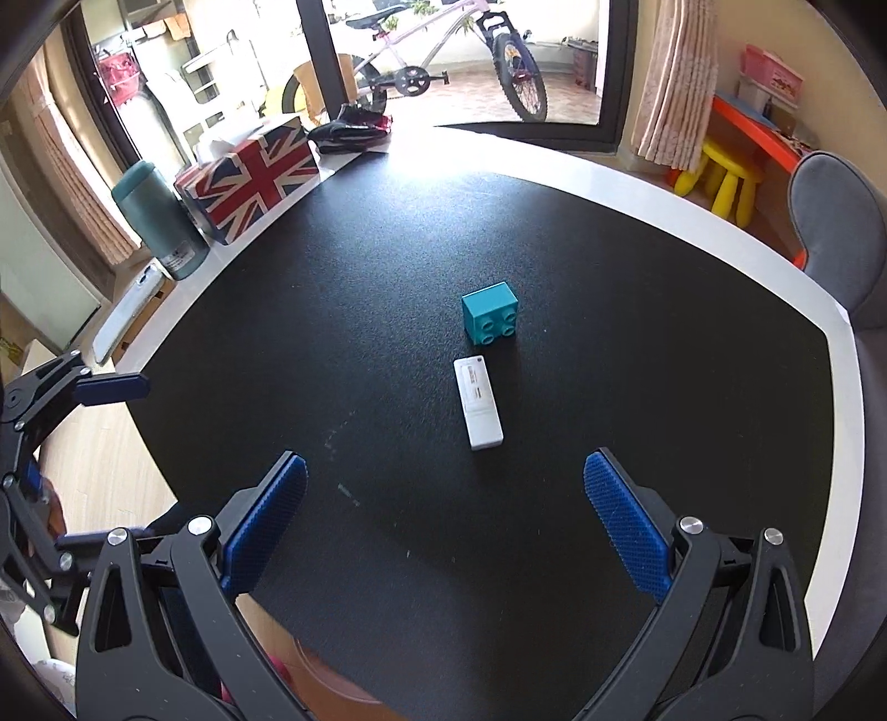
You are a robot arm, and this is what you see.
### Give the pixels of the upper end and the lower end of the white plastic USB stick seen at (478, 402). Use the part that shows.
(467, 357) and (490, 447)

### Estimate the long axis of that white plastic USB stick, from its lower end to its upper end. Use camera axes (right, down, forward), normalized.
x=-0.18, y=-0.84, z=0.51

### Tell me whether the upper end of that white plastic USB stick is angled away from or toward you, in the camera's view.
away from me

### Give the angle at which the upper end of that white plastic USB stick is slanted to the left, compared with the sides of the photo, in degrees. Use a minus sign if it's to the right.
14

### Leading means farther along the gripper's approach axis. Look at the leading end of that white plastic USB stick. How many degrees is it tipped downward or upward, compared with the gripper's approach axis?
44 deg upward

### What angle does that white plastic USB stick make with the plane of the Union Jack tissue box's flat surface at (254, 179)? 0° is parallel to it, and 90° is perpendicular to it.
47 deg

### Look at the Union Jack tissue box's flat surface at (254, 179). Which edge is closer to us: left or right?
the left edge

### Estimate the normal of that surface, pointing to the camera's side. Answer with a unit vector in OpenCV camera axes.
x=0.80, y=0.47, z=-0.36

